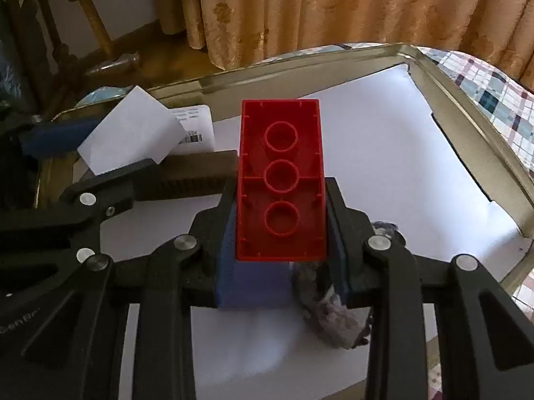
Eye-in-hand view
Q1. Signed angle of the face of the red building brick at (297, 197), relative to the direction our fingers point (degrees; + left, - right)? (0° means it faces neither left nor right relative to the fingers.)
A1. 10

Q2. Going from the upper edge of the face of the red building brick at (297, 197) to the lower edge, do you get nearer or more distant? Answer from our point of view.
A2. Nearer.

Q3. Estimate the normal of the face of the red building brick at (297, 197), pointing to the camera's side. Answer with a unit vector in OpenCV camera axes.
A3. x=-0.16, y=-0.16, z=-0.97

